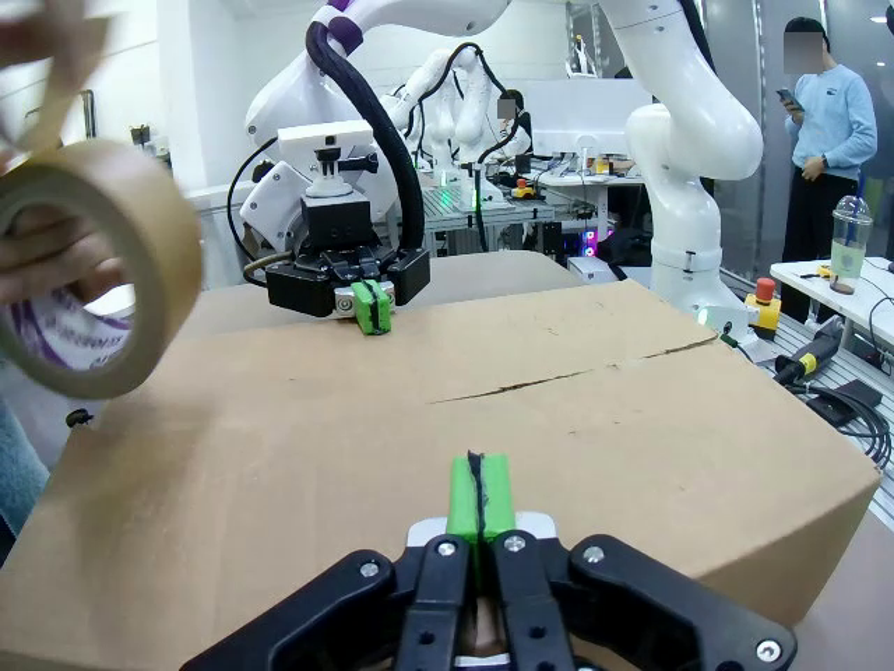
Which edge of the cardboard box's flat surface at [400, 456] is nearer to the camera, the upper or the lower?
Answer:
The lower edge
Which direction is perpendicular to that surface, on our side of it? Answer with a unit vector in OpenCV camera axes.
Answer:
[-0.05, -0.92, -0.40]
